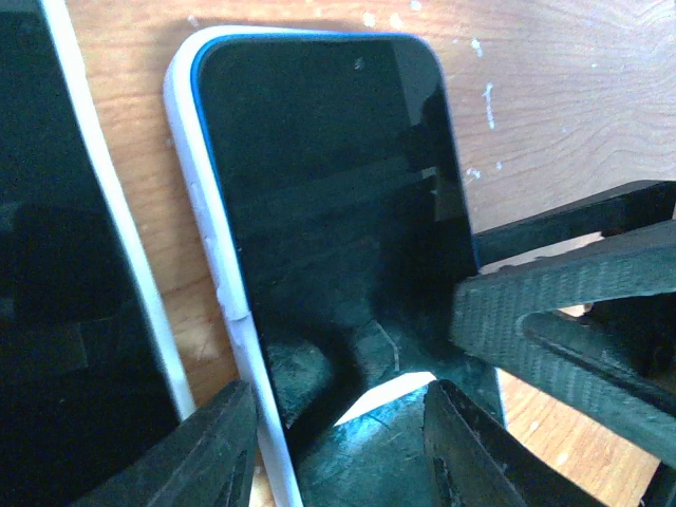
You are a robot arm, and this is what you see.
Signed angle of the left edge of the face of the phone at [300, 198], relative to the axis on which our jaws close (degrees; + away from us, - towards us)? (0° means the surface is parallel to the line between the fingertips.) -34
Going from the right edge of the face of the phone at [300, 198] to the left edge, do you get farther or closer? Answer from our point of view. Closer.
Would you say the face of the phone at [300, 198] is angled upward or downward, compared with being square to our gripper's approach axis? Up.
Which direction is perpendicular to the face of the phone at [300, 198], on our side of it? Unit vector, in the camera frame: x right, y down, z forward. [0.55, 0.00, -0.83]
